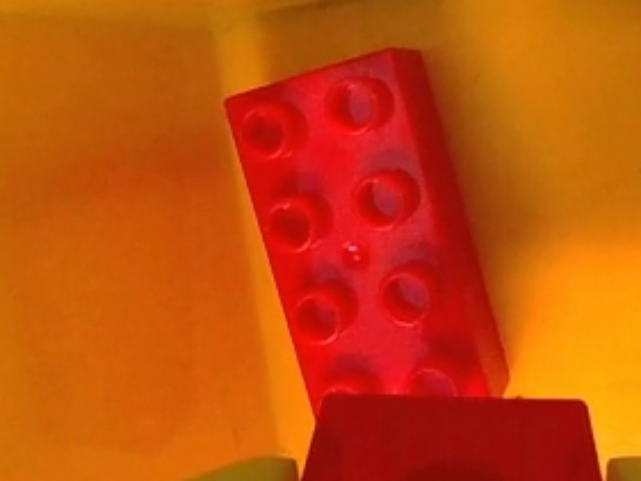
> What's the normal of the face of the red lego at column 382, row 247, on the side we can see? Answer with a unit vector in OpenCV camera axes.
x=-0.32, y=0.20, z=-0.93
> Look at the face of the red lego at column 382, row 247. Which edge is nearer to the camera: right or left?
Right.
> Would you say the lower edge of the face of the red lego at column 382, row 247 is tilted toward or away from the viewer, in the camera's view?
Away.
